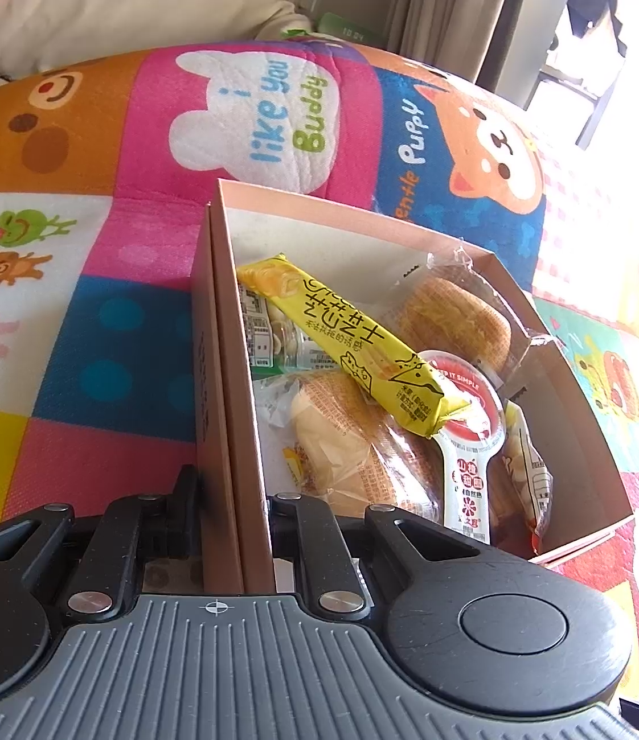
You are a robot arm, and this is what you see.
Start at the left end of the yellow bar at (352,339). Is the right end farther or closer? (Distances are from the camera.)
Closer
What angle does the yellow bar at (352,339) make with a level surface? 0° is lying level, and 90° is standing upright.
5 degrees
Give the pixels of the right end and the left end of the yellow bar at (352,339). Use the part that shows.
(450,430) and (249,254)
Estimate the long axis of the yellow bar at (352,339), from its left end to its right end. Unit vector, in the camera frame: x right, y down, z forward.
(0.64, 0.62, -0.44)
